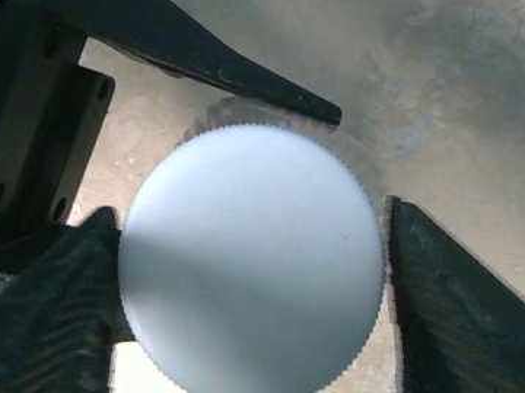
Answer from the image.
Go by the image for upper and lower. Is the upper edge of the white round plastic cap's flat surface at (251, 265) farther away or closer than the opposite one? Closer.
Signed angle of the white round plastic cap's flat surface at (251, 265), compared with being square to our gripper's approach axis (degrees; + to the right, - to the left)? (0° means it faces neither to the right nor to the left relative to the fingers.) -2
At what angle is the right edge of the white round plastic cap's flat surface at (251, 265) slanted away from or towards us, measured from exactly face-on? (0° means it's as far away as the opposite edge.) 2 degrees towards us.
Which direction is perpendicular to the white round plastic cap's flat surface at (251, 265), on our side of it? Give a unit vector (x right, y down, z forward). (-0.02, 0.11, -0.99)
